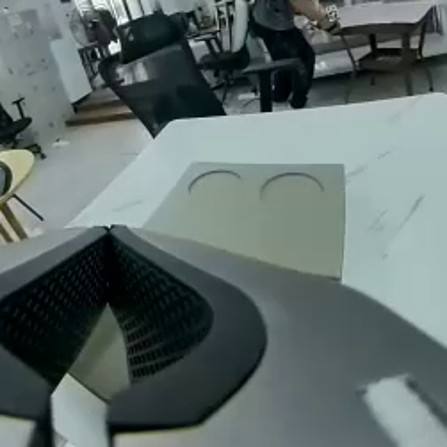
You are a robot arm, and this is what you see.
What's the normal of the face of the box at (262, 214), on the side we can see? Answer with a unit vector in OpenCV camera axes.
x=-0.15, y=-0.71, z=-0.69
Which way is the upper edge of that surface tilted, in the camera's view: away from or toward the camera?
Away.
